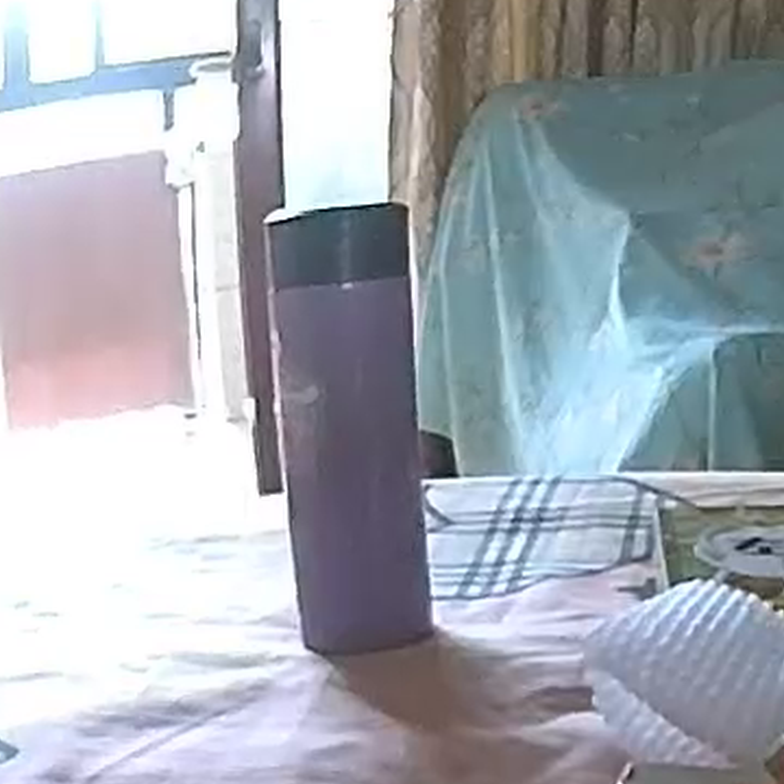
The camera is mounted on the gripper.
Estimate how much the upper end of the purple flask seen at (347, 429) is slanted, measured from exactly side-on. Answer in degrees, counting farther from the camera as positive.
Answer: -6
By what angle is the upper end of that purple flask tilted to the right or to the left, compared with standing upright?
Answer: 0°
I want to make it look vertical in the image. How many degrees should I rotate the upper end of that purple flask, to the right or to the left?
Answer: turn it 5° right
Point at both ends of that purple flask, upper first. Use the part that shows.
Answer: (332, 204) and (371, 655)
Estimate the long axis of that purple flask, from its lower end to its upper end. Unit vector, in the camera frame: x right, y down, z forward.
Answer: (-0.09, -0.99, -0.08)
